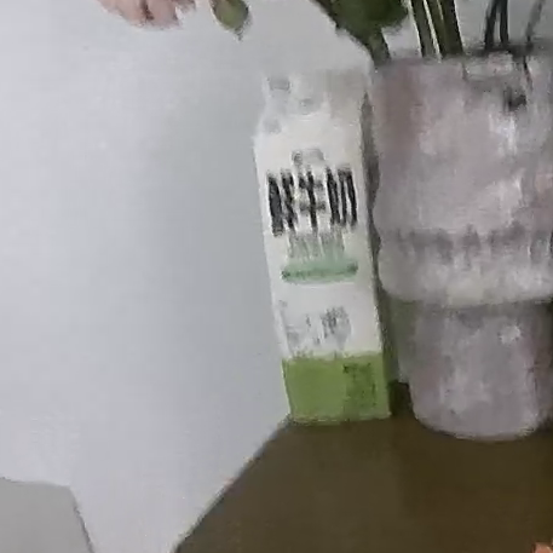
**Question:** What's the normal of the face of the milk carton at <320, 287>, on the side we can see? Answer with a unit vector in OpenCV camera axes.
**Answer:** [-0.25, 0.28, -0.93]

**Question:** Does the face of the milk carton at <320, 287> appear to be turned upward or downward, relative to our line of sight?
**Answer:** downward

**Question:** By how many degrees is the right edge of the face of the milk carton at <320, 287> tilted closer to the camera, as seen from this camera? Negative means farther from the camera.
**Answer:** 12

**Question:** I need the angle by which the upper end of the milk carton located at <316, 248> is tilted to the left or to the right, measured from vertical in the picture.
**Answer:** 6° to the left

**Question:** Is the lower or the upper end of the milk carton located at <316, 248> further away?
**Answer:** the lower end

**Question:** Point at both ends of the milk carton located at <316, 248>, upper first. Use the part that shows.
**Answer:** <301, 74> and <339, 422>

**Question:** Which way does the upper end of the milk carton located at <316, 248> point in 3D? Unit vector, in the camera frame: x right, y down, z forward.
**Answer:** [-0.14, -0.96, -0.24]

